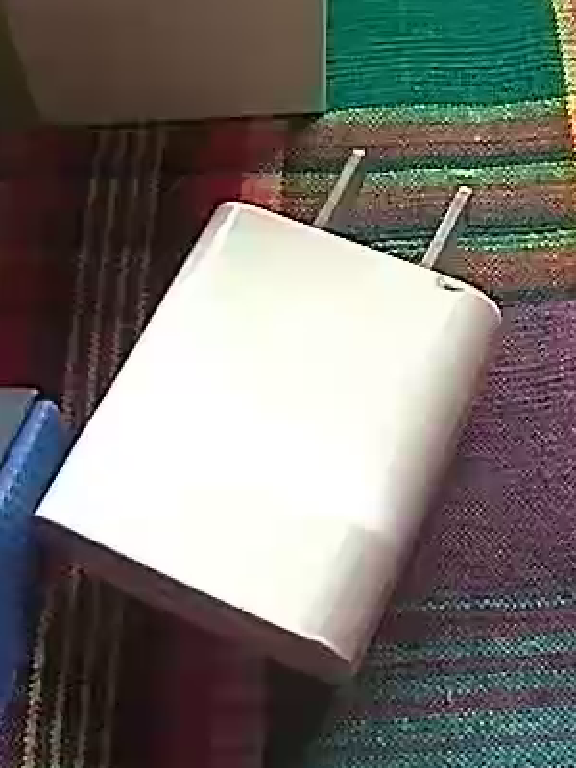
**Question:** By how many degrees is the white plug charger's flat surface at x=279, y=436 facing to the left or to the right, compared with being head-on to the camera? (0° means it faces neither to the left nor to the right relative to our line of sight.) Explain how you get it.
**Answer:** Normal (right, down, forward): x=0.01, y=-0.44, z=-0.90
Result: 0°

